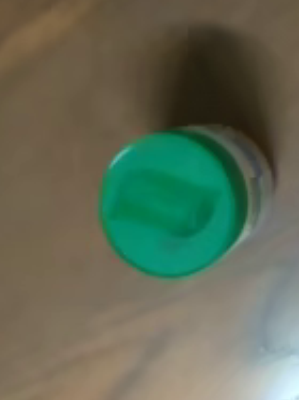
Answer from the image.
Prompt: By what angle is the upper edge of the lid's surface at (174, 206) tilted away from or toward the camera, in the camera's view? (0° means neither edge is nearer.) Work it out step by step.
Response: Normal (right, down, forward): [-0.37, 0.13, -0.92]
Result: 9° toward

